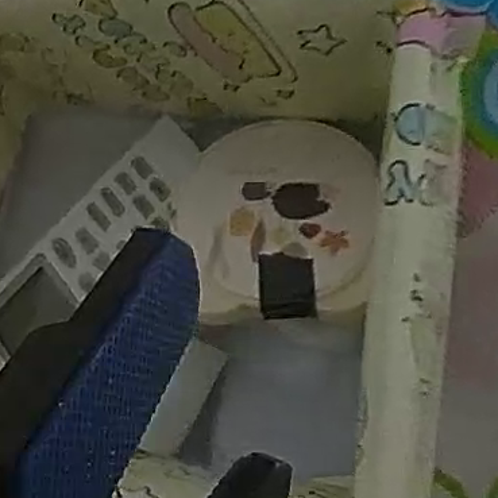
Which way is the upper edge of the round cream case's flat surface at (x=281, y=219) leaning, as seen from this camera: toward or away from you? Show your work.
Normal (right, down, forward): [-0.22, -0.47, -0.85]
Result: Away.
